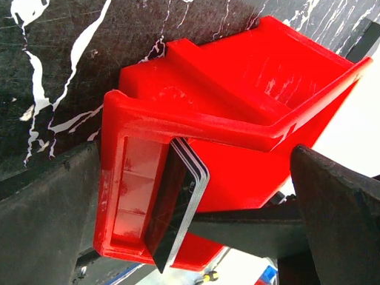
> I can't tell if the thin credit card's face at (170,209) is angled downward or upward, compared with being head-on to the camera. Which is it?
down
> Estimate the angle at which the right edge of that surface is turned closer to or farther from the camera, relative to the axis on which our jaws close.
closer by 43 degrees
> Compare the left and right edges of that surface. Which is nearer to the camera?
right
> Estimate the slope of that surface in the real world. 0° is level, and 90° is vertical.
86 degrees
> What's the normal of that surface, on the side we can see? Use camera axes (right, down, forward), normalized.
(-0.71, 0.31, -0.64)
